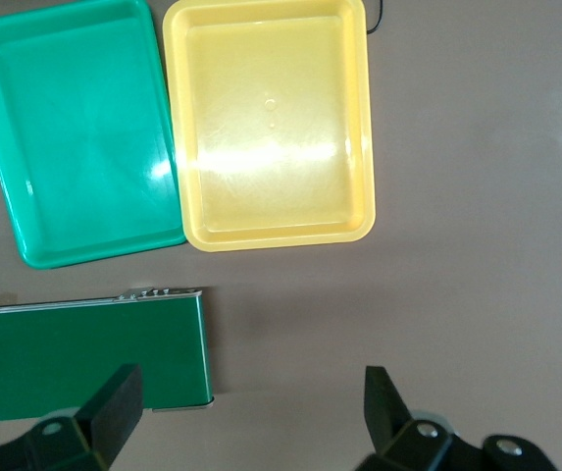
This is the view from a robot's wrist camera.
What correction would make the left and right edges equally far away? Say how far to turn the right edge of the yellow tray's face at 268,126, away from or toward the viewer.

turn it 2 degrees away from the viewer

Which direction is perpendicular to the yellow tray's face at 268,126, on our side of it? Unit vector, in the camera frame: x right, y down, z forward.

x=-0.01, y=0.11, z=-0.99

